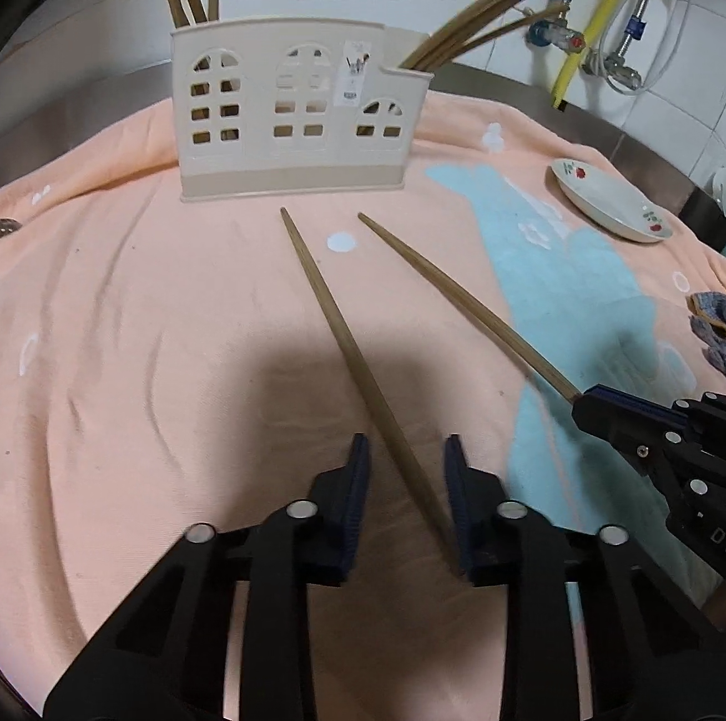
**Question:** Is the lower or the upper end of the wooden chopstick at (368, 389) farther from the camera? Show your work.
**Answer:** Ends: upper (283, 207); lower (464, 566)
Axis, lower to upper (right, down, forward): [-0.40, -0.78, 0.49]
Result: the upper end

